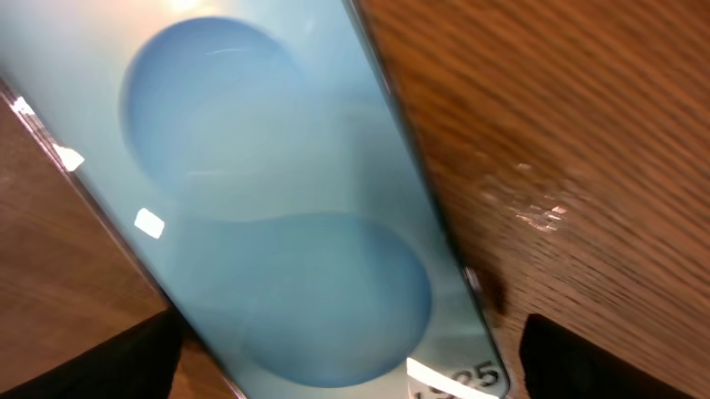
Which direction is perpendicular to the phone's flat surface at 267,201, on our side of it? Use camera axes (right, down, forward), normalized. [0.07, 0.30, -0.95]
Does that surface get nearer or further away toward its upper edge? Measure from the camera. Nearer
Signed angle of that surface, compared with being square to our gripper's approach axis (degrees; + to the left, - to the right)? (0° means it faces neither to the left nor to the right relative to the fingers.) -4
